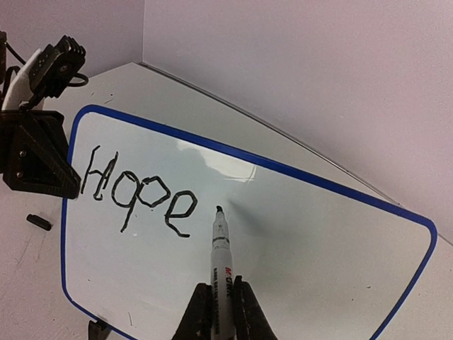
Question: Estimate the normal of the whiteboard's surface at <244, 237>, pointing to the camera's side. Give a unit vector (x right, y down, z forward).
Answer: (-0.15, 0.13, -0.98)

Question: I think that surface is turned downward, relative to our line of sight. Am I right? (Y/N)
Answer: Y

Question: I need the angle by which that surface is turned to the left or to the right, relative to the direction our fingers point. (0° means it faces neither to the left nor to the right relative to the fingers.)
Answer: left by 10 deg

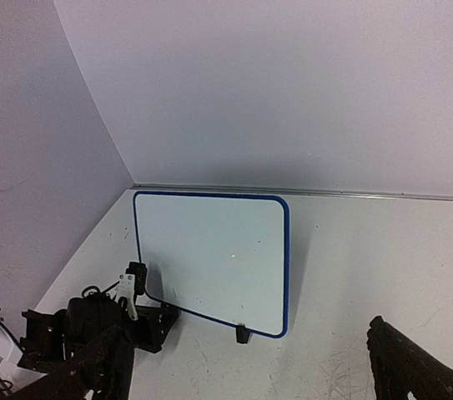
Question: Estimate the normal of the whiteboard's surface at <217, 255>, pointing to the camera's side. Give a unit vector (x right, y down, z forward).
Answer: (-0.53, 0.17, -0.83)

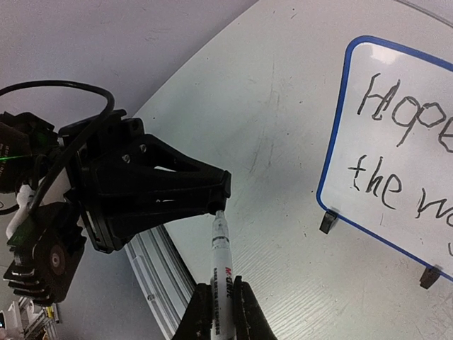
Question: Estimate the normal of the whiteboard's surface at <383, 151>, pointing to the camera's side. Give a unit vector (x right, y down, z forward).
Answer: (-0.67, 0.51, -0.53)

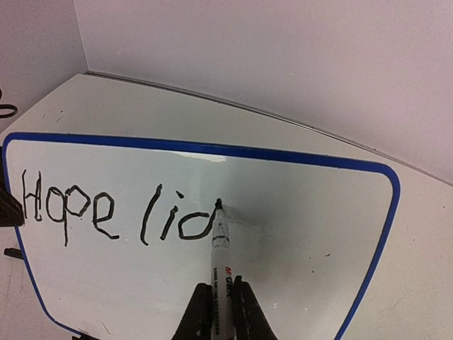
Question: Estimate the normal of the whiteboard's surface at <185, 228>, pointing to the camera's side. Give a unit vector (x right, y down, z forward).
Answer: (-0.05, 0.23, -0.97)

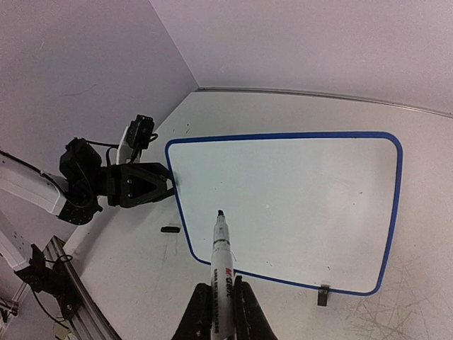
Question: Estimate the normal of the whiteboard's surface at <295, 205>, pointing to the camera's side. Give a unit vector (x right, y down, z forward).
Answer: (-0.51, 0.33, -0.80)

